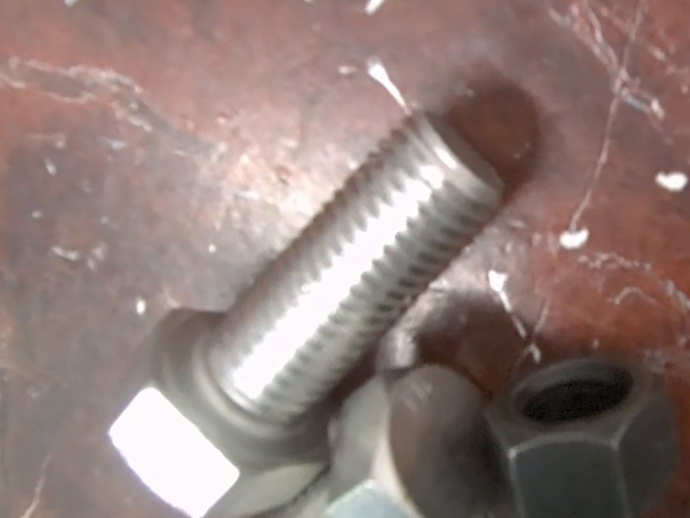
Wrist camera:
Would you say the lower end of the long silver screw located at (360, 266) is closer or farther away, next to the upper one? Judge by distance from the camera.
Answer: farther away
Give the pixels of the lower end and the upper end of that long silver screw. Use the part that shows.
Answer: (233, 402) and (472, 147)
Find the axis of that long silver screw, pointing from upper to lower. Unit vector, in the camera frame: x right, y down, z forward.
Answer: x=-0.62, y=0.66, z=0.41
